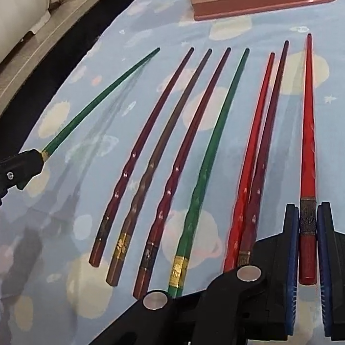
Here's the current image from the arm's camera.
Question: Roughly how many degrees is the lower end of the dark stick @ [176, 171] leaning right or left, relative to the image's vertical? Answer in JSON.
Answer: {"direction": "left", "degrees": 20}

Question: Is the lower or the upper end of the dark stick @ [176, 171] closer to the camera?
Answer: the lower end

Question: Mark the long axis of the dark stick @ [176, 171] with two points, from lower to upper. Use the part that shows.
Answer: [138, 299] and [229, 47]

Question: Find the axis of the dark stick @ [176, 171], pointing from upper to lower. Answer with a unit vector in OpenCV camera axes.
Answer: (-0.34, 0.85, -0.39)

